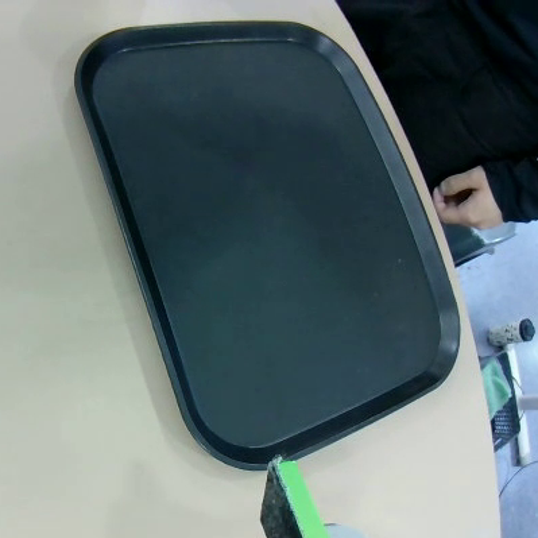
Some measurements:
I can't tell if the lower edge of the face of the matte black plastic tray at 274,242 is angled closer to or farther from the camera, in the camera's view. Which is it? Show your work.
Normal (right, down, forward): [0.43, -0.24, -0.87]
Result: Closer.

